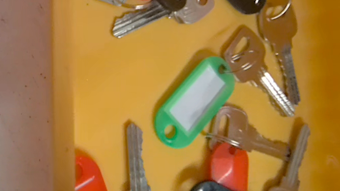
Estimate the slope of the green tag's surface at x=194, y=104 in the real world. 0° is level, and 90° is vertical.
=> 4 degrees
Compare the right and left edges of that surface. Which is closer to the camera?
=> left
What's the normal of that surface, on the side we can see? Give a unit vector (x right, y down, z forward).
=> [0.45, 0.07, -0.89]
